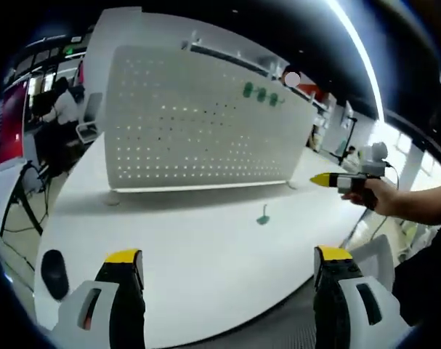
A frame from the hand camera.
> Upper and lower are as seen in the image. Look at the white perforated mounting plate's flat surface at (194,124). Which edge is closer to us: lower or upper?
upper
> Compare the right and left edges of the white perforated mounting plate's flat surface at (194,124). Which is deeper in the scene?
right
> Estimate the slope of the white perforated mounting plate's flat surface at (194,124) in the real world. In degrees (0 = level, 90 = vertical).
90°
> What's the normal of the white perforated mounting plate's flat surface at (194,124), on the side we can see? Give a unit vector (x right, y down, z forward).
(0.41, 0.51, -0.76)
